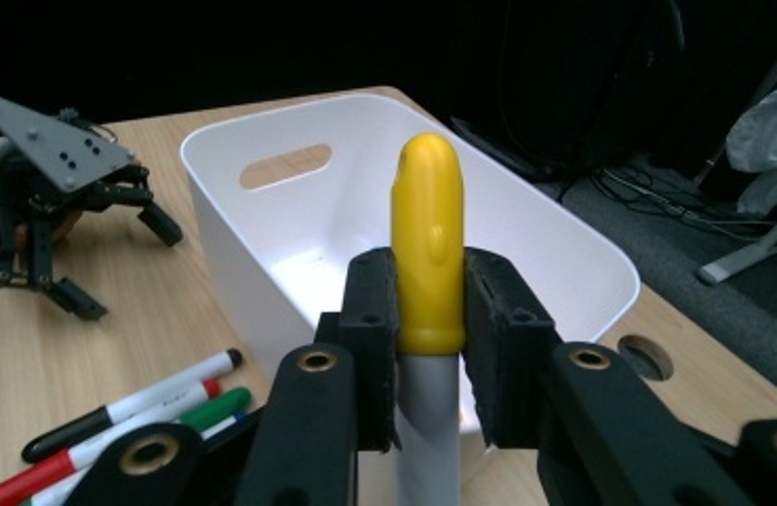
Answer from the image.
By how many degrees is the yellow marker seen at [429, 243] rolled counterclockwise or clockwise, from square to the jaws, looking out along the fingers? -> 0 degrees
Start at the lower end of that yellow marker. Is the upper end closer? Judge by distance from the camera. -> No
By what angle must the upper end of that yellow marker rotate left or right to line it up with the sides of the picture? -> Turn it right by 1 degree
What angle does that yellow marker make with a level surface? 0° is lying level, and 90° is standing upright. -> 34 degrees
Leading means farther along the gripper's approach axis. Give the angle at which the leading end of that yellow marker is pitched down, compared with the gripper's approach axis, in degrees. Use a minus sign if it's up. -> -59
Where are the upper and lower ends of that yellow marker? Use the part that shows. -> [428, 133] and [430, 353]
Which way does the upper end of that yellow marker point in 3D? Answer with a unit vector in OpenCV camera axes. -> [0.01, -0.98, 0.22]
